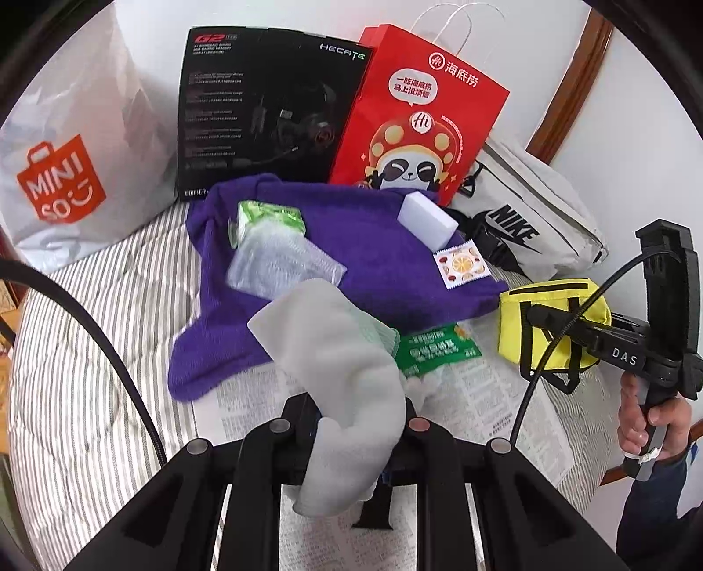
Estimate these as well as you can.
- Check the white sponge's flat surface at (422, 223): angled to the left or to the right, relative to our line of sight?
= Left.
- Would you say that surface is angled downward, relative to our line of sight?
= Yes.
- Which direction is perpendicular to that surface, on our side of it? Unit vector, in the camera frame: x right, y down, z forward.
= (-0.74, 0.42, -0.53)
